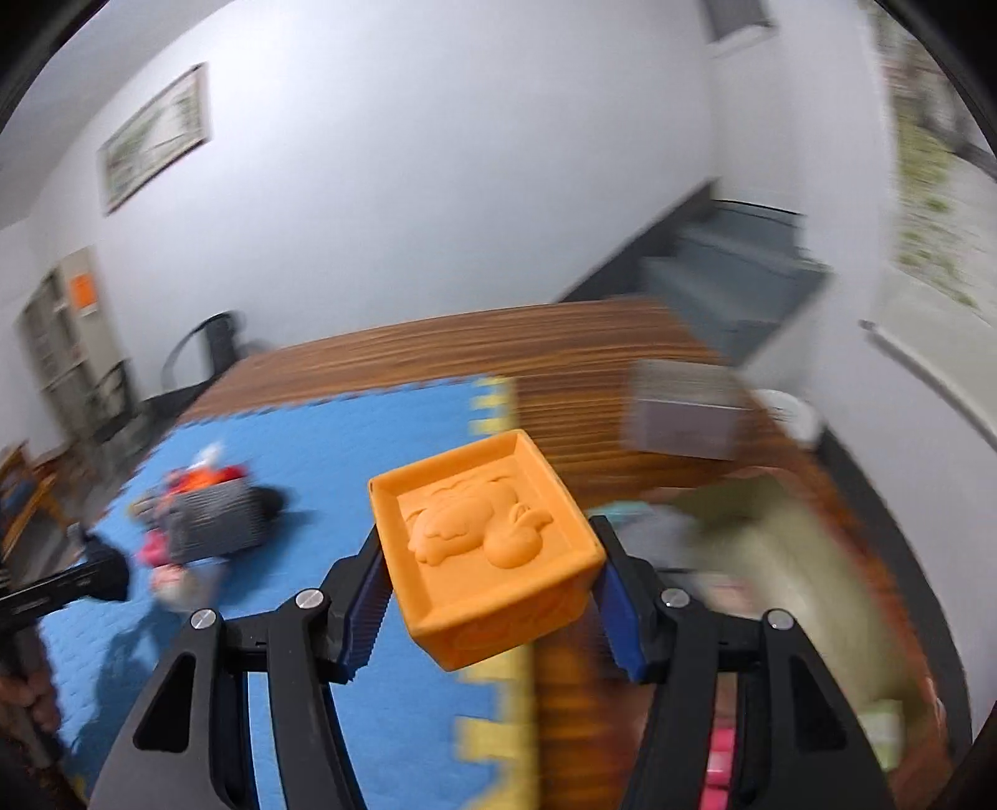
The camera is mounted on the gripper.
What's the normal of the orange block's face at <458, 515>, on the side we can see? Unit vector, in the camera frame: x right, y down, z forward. x=-0.07, y=-0.79, z=-0.61
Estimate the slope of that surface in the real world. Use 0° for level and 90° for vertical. 8 degrees
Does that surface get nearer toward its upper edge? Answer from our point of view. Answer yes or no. No
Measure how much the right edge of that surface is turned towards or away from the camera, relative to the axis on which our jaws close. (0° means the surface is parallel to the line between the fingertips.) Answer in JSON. {"direction": "towards", "degrees": 5}
